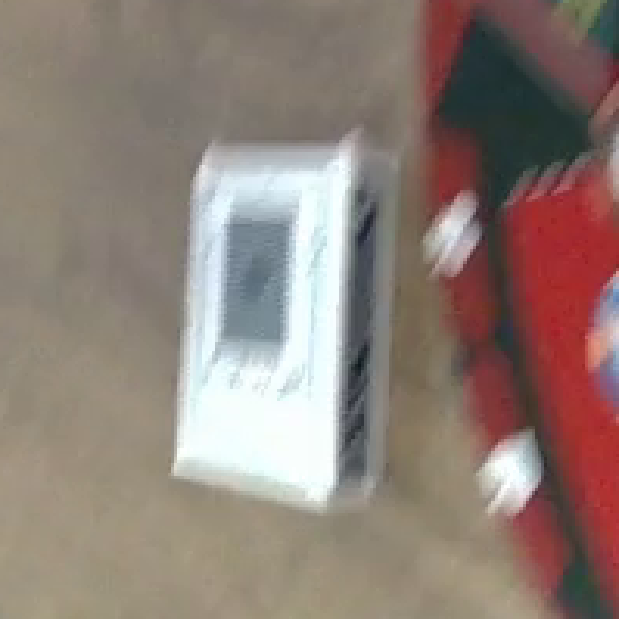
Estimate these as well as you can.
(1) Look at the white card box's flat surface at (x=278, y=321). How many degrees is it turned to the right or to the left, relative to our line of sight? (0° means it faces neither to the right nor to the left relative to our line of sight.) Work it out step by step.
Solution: Normal (right, down, forward): (-0.72, -0.03, -0.69)
Result: To the left by 48 degrees.
